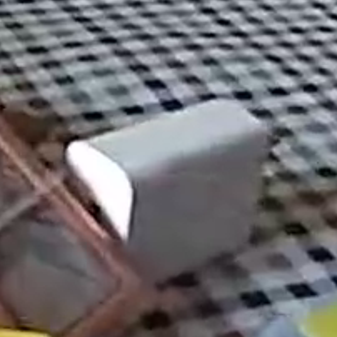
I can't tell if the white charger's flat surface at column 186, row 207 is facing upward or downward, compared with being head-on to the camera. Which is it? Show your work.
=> Normal (right, down, forward): x=0.70, y=0.37, z=-0.61
Result: down
